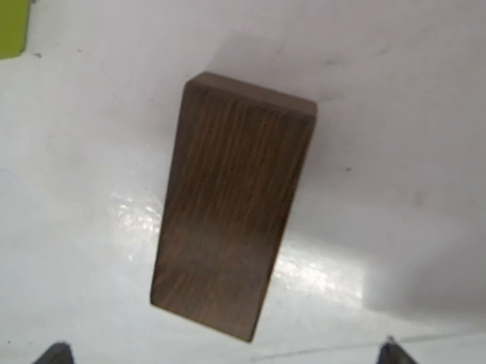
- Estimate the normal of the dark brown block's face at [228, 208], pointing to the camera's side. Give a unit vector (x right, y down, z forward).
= (-0.23, 0.39, -0.89)
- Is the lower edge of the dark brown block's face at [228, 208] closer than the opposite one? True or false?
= false
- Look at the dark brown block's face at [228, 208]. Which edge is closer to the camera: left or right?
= right
